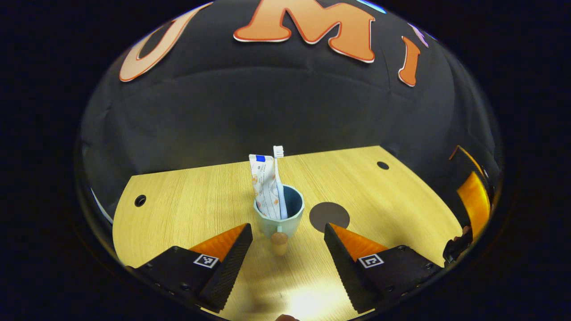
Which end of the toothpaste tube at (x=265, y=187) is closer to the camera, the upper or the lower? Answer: upper
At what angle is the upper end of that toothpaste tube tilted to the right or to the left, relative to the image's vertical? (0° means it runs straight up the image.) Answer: left by 10°
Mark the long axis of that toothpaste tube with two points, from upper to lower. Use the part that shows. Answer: (x=260, y=153) and (x=271, y=220)
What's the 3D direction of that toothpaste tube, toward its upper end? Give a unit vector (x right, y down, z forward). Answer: [-0.09, -0.98, -0.19]
